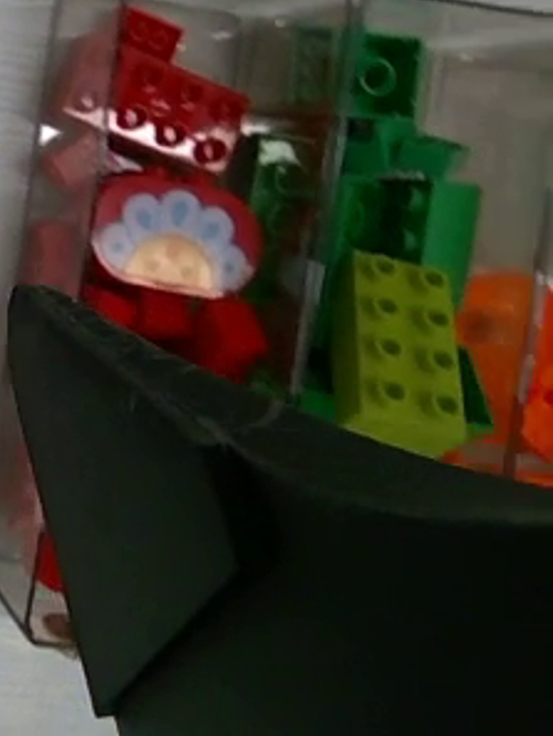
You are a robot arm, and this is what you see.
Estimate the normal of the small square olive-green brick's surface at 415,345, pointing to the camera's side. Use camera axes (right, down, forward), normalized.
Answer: [0.39, -0.43, -0.81]
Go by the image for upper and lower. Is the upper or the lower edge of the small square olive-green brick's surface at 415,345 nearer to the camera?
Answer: The lower edge.
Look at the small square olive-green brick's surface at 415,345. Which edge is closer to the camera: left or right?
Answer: The left edge.
